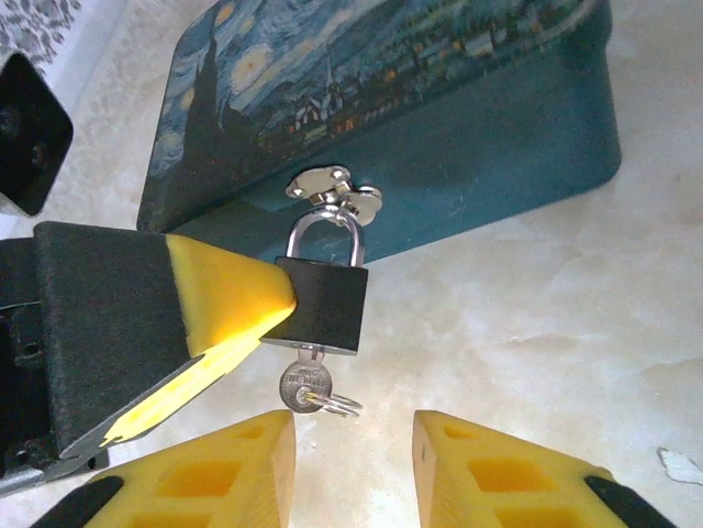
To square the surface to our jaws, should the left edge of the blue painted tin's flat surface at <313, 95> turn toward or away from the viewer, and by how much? turn it 34° toward the viewer
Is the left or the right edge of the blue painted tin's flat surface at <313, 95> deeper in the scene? left
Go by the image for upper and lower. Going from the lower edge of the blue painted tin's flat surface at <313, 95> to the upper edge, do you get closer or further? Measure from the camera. further
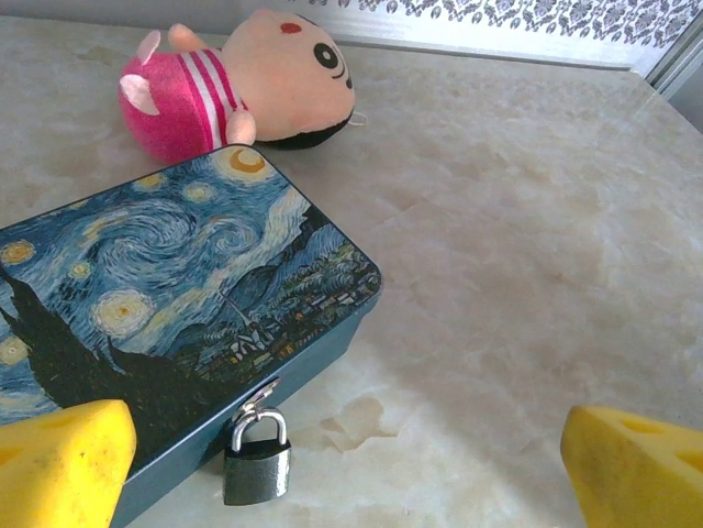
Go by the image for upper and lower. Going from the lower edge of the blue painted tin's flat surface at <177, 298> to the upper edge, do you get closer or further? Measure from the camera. further
